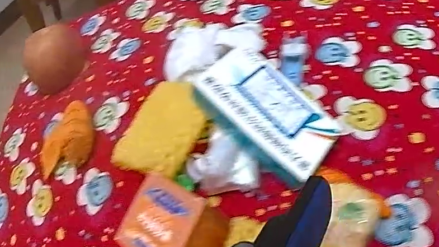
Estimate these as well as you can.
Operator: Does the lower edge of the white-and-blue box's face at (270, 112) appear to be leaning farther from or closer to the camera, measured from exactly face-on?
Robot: closer to the camera
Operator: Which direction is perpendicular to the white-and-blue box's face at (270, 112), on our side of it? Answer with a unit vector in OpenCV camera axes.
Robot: x=0.16, y=-0.42, z=-0.89
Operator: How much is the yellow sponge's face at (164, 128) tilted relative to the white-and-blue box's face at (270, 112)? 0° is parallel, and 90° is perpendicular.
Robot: 45°
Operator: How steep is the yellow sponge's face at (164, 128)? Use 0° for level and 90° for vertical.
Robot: 16°
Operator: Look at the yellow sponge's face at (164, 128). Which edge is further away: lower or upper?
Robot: the upper edge
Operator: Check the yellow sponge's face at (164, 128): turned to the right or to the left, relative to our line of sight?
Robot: to the left
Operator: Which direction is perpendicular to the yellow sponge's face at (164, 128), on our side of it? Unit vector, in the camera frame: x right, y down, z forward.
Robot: x=-0.52, y=-0.62, z=-0.59
